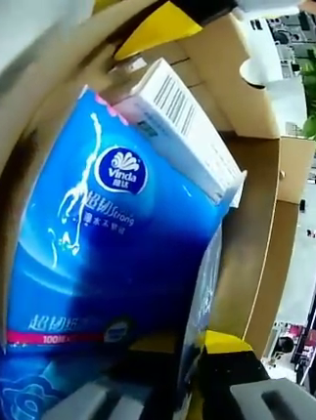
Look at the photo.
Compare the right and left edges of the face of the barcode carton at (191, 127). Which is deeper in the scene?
The right edge

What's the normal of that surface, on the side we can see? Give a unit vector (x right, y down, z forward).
x=0.72, y=0.12, z=-0.68

